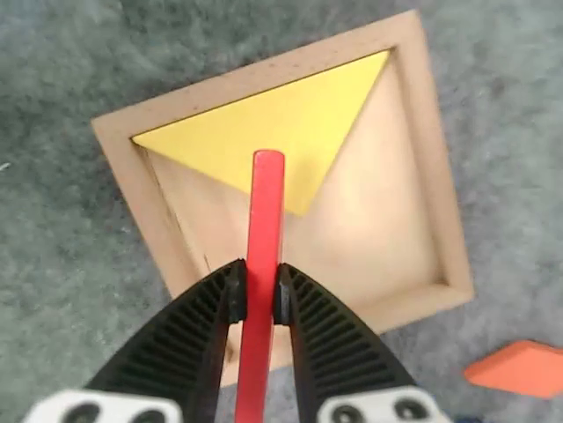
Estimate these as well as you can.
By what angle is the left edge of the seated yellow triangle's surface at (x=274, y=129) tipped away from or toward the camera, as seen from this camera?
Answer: 3° toward
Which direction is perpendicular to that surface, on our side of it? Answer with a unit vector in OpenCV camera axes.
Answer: x=0.07, y=0.29, z=-0.96
